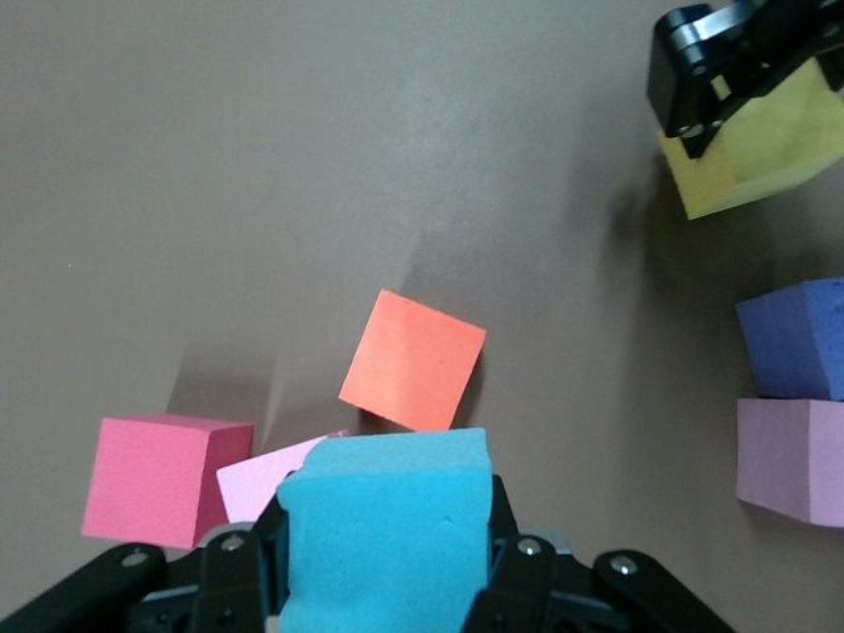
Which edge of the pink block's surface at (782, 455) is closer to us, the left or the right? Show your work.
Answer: Normal (right, down, forward): x=-1.00, y=-0.09, z=-0.01
Result: right
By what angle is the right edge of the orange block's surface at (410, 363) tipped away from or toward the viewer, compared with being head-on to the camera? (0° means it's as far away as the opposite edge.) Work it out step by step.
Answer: Normal (right, down, forward): x=-0.06, y=-0.12, z=-0.99
Result: 5° toward
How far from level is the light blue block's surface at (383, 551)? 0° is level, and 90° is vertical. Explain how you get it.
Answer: Normal (right, down, forward): x=-0.05, y=-0.05, z=-1.00
Up: x=-0.05, y=-0.13, z=-0.99
Result: 5°
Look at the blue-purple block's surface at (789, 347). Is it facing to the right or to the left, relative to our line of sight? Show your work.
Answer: Normal (right, down, forward): x=-0.99, y=0.12, z=-0.04
Result: left
